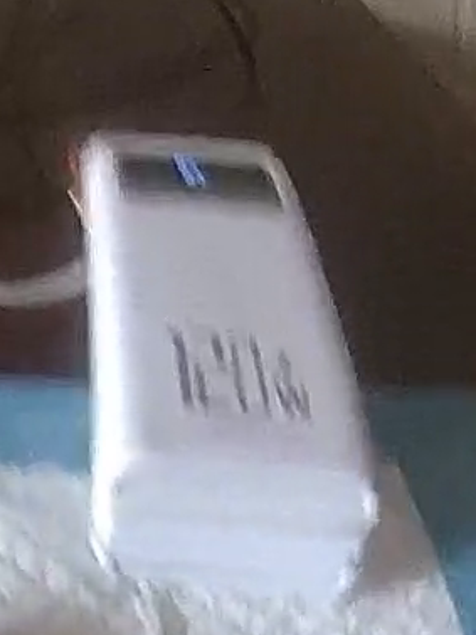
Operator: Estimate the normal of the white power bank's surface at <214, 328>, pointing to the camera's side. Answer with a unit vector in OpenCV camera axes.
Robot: x=0.12, y=-0.80, z=-0.59
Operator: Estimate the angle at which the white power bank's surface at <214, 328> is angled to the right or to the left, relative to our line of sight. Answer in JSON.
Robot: {"direction": "right", "degrees": 10}
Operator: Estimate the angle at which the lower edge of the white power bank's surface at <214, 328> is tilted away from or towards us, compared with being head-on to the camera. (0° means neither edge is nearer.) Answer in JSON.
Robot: {"direction": "towards", "degrees": 53}
